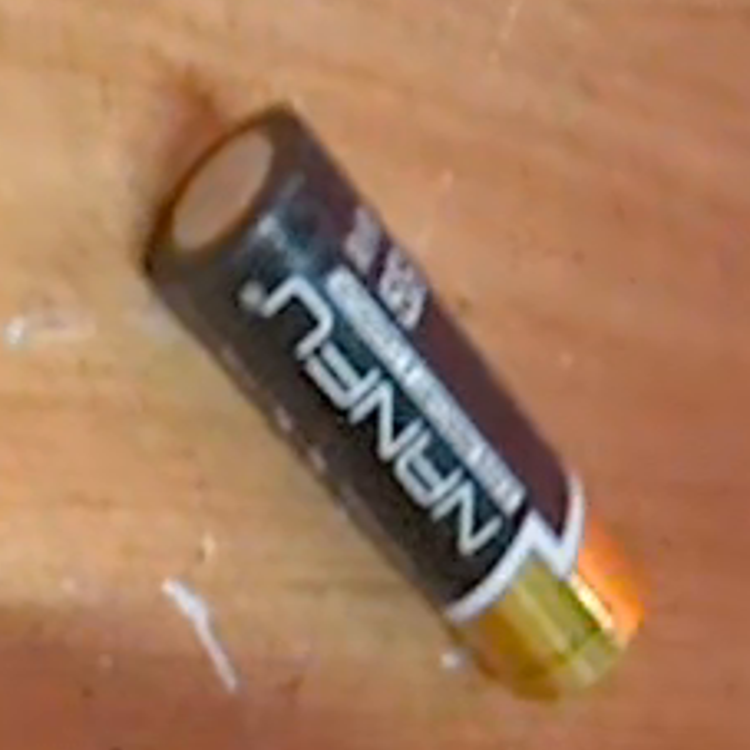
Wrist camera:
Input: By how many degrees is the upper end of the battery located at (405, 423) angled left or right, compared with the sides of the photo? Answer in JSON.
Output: {"direction": "left", "degrees": 38}
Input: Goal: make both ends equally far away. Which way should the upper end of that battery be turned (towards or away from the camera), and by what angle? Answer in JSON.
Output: {"turn": "away", "degrees": 29}
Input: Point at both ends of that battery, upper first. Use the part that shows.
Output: (197, 159) and (603, 675)
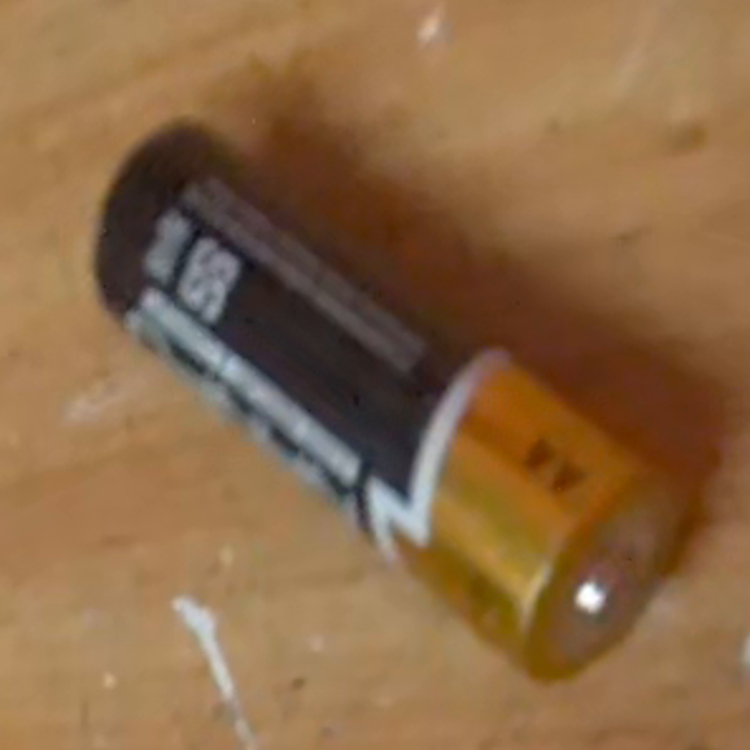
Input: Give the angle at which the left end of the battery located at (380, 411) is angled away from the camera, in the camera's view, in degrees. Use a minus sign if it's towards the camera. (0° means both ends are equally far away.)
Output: 36
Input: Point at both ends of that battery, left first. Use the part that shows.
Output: (107, 195) and (636, 614)
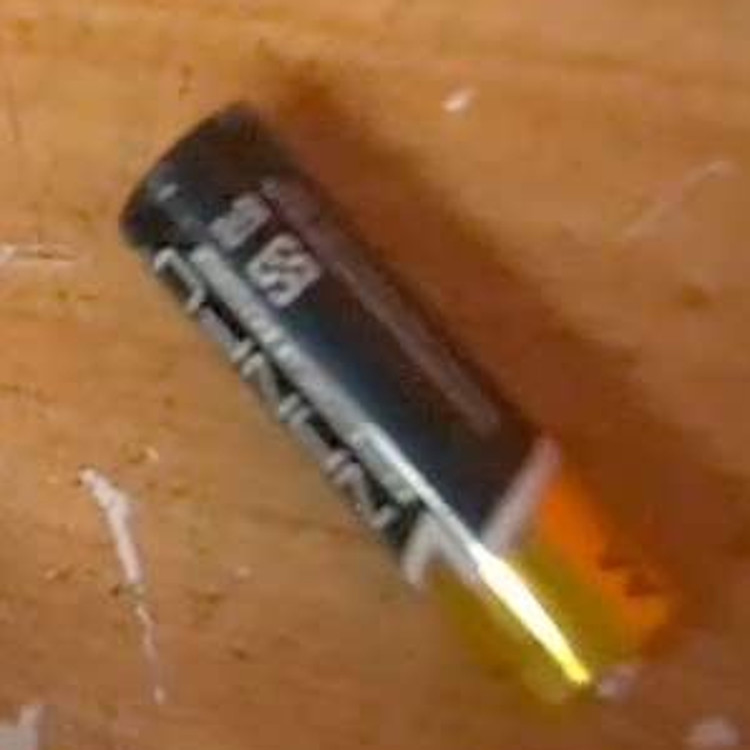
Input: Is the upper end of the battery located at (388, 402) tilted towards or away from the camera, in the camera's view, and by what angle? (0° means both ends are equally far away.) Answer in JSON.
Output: {"direction": "away", "degrees": 8}
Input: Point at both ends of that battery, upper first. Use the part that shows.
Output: (172, 147) and (618, 673)
